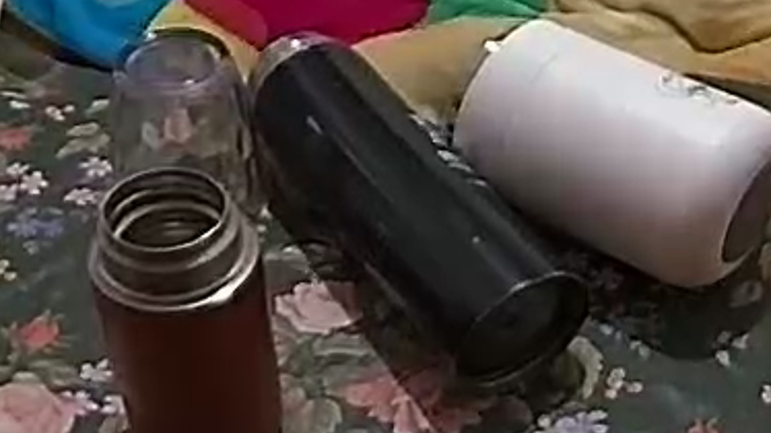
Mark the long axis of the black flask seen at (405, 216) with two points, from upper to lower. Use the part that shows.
(263, 63) and (551, 364)
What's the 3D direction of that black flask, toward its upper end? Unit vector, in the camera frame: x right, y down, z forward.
[-0.50, -0.56, 0.66]
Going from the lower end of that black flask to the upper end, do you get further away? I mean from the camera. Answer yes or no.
yes
